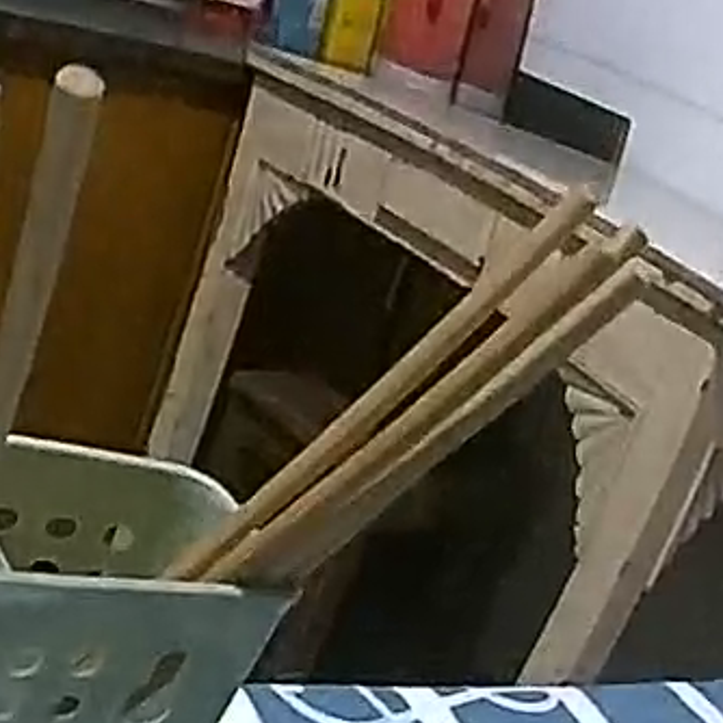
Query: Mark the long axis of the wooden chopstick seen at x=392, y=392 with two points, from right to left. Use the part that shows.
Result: x=592, y=190 and x=176, y=583
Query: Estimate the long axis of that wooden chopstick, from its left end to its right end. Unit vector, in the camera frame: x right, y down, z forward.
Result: (0.72, -0.64, -0.28)
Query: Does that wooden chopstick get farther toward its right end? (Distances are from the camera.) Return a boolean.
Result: false
